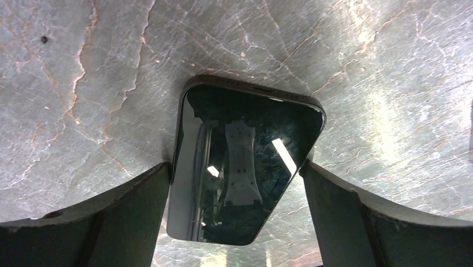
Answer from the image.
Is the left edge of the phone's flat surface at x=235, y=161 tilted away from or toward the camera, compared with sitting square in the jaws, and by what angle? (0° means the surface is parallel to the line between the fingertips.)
Away by 1 deg
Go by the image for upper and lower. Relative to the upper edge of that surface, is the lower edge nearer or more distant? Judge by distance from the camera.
More distant
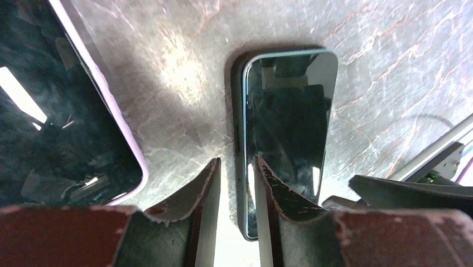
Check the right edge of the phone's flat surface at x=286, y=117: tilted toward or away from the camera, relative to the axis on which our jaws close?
Away
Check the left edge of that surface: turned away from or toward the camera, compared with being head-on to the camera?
Toward
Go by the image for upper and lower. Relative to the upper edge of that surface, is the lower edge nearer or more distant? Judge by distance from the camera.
More distant
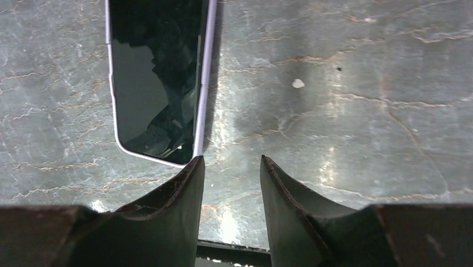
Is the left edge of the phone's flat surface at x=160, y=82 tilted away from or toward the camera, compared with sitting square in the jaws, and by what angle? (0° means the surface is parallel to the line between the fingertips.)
Away by 10 deg
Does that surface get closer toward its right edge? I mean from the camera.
Yep
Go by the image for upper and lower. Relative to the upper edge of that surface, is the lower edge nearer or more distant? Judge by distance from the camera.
More distant
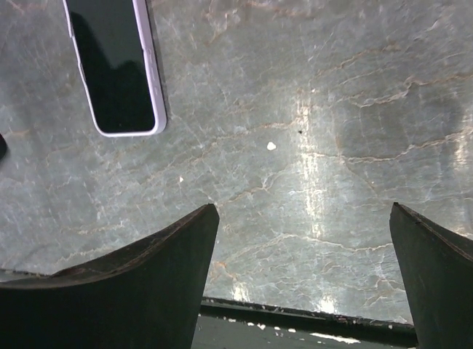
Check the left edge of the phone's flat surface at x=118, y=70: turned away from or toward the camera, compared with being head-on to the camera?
Away
